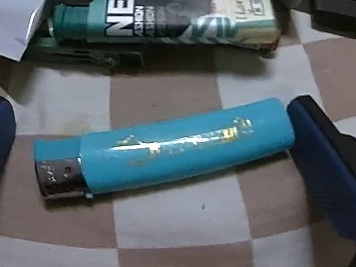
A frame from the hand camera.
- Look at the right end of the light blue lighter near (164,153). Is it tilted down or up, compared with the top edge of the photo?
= Up
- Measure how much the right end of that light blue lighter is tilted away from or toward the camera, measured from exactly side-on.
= Away from the camera by 8°
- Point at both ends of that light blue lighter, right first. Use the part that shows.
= (291,119) and (34,172)
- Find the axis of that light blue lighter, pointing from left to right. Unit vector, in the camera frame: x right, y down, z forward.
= x=0.96, y=-0.21, z=0.16
